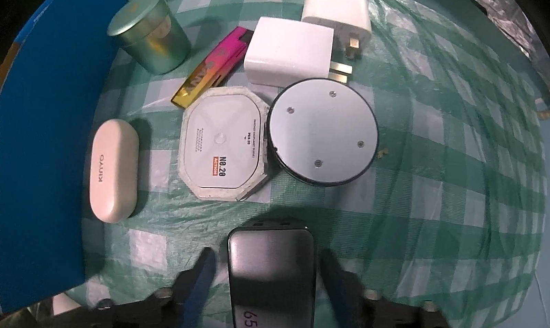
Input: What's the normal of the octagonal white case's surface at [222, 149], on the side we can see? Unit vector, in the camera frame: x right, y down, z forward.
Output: [-0.01, -0.15, -0.99]
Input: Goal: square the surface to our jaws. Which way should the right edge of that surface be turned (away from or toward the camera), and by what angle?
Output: Turn it away from the camera by 3 degrees.
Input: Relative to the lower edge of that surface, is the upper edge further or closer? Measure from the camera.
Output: Further.
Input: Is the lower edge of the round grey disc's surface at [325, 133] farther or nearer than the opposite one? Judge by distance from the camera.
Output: Nearer.
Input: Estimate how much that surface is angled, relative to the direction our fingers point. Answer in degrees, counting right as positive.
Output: -4
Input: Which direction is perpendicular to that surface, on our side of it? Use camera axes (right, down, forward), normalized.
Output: [-0.02, -0.16, -0.99]
